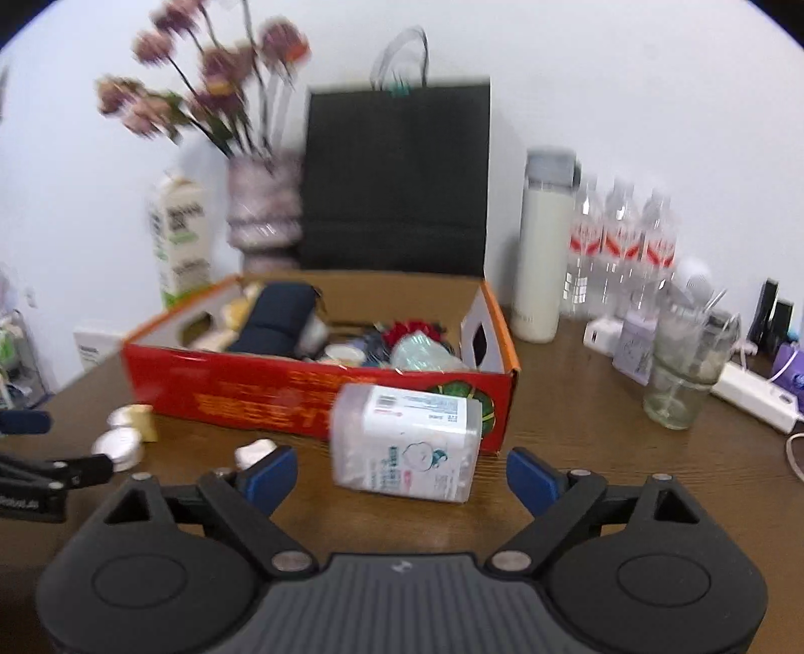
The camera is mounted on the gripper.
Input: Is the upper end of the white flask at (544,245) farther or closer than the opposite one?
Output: Closer.
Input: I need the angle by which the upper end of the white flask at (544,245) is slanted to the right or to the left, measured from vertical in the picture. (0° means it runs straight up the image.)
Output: 8° right.
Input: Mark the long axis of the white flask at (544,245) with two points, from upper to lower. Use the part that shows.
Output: (554,148) and (528,342)
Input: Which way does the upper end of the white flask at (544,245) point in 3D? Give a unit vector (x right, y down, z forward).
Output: (0.04, -0.92, -0.39)
